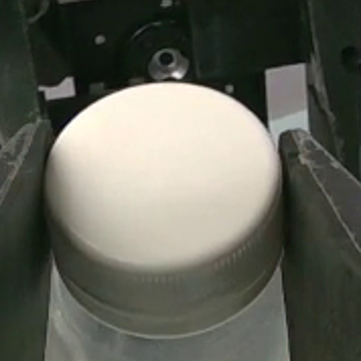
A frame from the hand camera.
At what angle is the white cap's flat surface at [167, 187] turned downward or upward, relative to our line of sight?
Upward by 37 degrees.
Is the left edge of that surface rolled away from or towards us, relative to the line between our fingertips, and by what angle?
Away from us by 1 degree.
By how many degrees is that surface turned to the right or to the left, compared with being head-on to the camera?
To the left by 3 degrees.
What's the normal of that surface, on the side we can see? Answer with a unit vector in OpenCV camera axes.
[-0.03, -0.61, -0.79]
